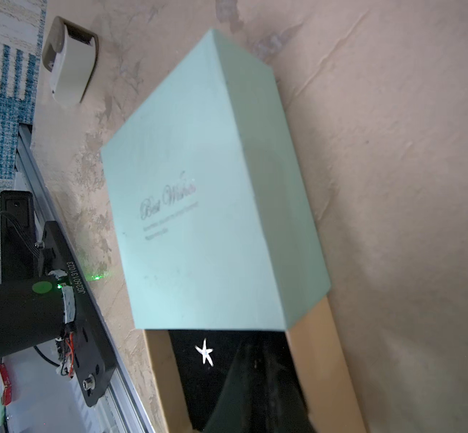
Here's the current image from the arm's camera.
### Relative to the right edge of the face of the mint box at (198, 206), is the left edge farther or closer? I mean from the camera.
farther

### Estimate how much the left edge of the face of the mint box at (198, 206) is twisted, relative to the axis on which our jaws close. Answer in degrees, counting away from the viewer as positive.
34

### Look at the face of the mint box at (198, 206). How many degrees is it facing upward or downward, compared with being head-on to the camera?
down by 1°

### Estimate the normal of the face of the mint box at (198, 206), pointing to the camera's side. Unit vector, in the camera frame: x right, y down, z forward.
[-0.64, 0.04, -0.77]

